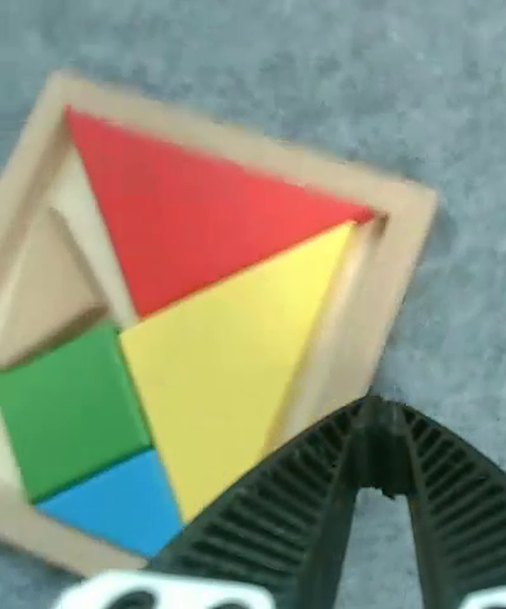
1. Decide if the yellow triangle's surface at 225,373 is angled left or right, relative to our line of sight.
Left
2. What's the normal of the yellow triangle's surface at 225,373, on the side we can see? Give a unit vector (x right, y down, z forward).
x=-0.34, y=-0.20, z=-0.92
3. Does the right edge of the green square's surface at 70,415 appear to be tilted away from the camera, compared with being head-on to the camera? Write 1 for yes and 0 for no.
0
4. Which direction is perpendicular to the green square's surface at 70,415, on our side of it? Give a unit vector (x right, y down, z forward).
x=-0.35, y=-0.20, z=-0.92
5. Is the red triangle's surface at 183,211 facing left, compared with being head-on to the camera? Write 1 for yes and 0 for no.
1
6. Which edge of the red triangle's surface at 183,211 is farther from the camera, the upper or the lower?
Upper
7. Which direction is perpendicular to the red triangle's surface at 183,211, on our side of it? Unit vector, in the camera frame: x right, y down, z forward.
x=-0.34, y=-0.21, z=-0.92
